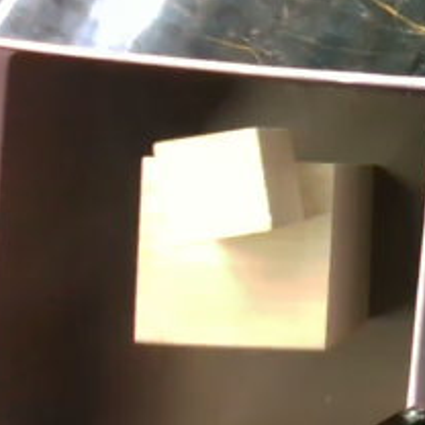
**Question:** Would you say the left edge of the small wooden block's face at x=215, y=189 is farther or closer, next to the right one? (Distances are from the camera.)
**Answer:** Farther.

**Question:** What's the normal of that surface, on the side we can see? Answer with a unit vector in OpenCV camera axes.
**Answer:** (-0.46, 0.02, -0.89)

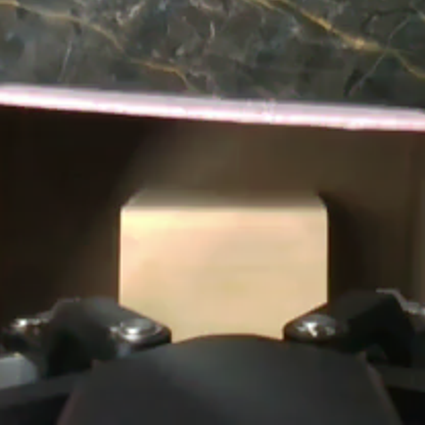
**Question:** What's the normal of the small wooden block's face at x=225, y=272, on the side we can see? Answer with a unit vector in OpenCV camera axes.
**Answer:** (-0.02, 0.13, -0.99)

